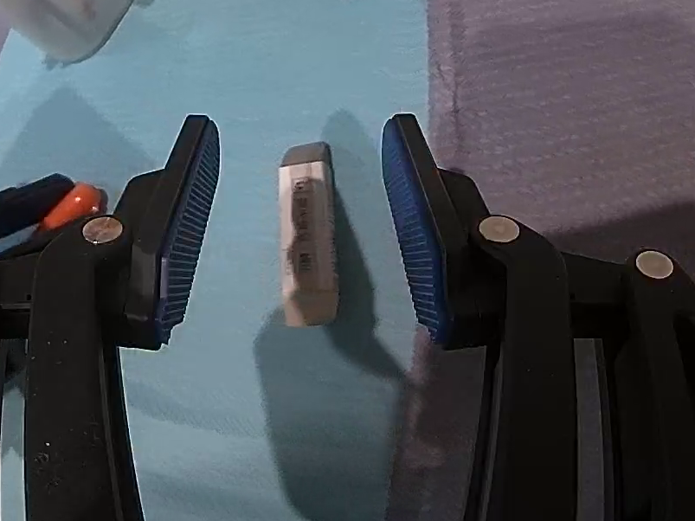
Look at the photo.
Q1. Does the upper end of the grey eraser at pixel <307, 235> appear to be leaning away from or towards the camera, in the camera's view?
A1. Away

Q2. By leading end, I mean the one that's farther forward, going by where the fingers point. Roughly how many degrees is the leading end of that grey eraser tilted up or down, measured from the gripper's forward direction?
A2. Up by 36 degrees

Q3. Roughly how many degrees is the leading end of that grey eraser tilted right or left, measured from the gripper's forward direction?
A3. Left by 4 degrees

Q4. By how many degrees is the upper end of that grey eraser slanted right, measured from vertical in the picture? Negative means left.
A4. -3

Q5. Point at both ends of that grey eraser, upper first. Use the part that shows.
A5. <302, 143> and <313, 326>

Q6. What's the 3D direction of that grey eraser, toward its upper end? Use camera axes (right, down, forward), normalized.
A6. x=-0.09, y=-0.98, z=0.18

